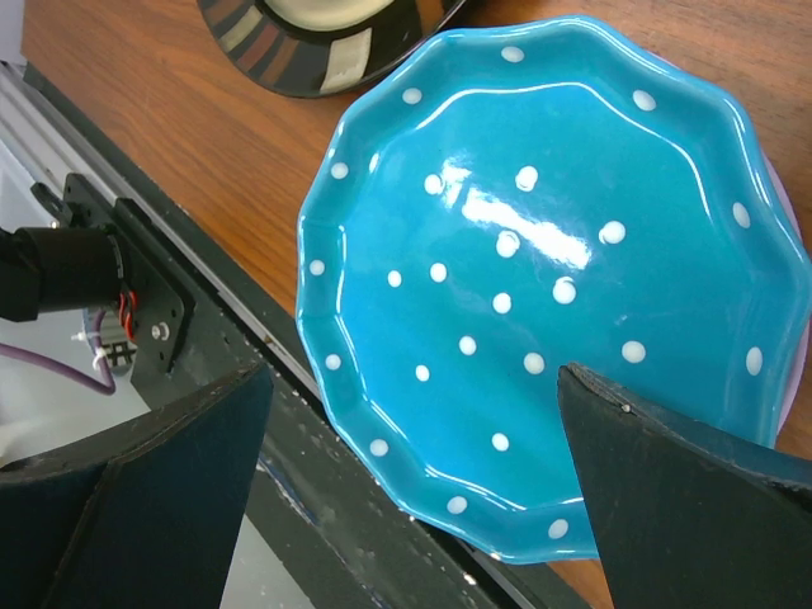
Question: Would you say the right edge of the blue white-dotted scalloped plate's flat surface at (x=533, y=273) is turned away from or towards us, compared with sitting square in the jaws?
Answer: Towards us.

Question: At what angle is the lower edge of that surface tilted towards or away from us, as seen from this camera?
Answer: 6 degrees away from us.

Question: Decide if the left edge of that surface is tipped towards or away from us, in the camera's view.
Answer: Away from us.

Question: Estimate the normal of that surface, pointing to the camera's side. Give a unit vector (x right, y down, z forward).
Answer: (-0.61, 0.15, -0.78)

